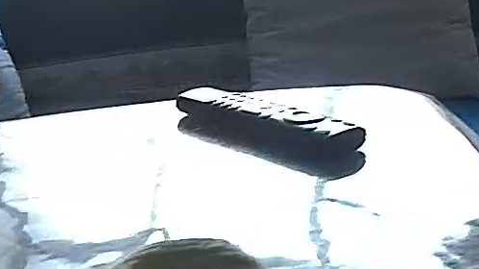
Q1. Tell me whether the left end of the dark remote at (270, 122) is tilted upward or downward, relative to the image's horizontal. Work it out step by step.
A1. Ends: left (176, 100); right (363, 147)
Result: upward

